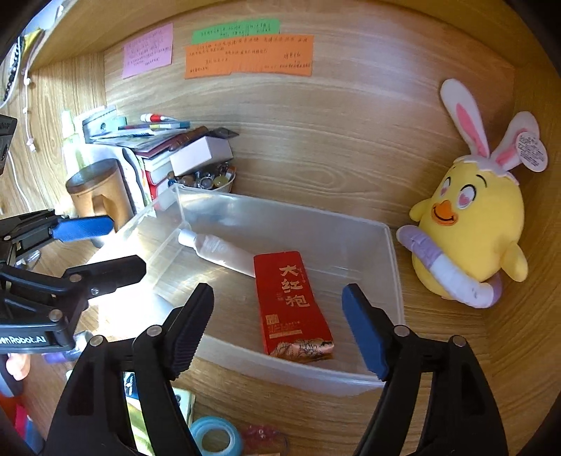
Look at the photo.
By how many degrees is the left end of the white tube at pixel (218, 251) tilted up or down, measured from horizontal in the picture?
up by 24 degrees
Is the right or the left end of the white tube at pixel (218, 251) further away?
the left end
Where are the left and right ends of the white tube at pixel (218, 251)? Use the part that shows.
(179, 233) and (258, 268)
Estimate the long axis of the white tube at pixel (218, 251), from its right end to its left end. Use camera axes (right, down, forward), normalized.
x=-0.92, y=-0.33, z=0.20
